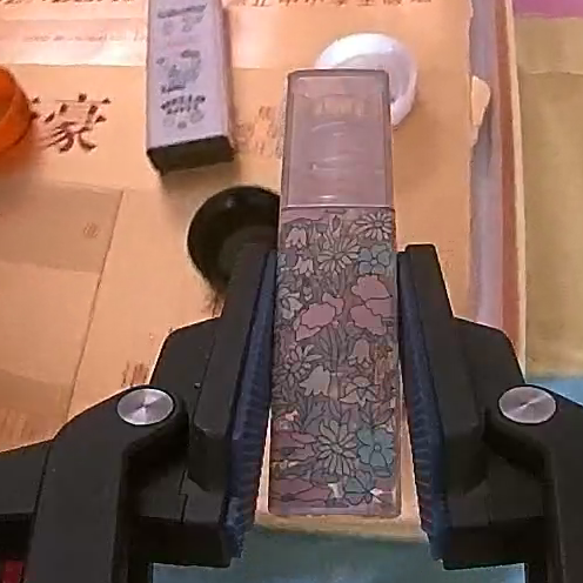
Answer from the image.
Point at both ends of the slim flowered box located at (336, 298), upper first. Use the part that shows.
(337, 66) and (337, 527)
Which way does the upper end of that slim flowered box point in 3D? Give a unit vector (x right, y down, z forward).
x=0.03, y=-0.95, z=0.30
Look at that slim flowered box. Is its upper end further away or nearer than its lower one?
Further away.
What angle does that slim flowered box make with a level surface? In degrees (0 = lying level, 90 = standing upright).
8°.
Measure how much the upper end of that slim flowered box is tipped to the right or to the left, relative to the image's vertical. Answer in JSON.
{"direction": "none", "degrees": 0}
